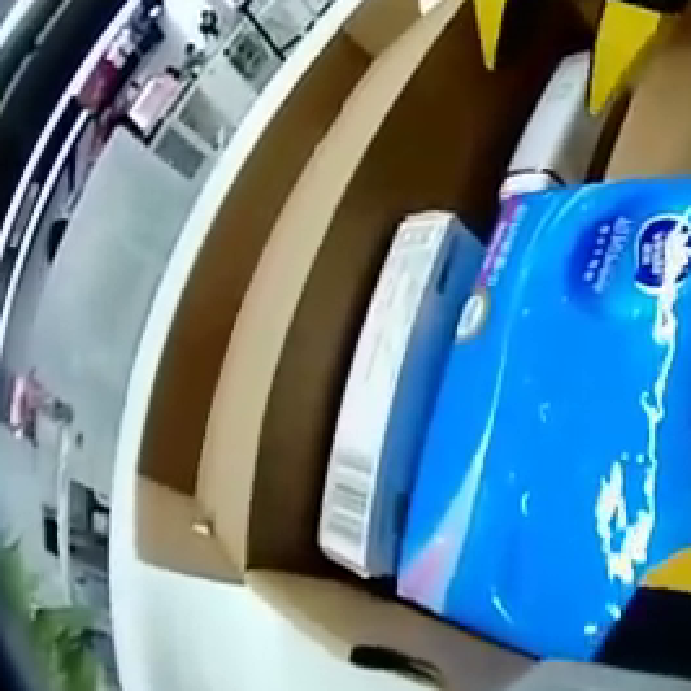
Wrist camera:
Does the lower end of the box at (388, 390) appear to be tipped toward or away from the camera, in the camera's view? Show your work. Ends: lower (356, 574); upper (448, 213)
Axis, upper to lower (right, down, forward): (-0.34, 0.92, -0.18)
Result: Toward.
